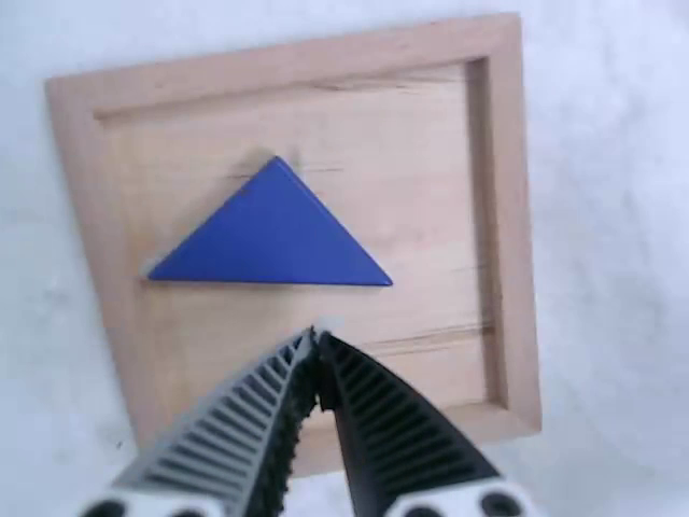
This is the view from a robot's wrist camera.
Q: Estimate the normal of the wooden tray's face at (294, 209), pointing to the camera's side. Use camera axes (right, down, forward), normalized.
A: [0.07, 0.21, -0.98]
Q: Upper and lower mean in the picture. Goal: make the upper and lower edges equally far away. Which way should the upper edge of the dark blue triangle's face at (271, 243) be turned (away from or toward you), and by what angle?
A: turn it away from me by 9°
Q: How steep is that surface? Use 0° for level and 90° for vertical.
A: 2°
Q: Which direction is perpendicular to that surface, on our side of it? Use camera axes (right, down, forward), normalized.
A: [0.05, 0.18, -0.98]
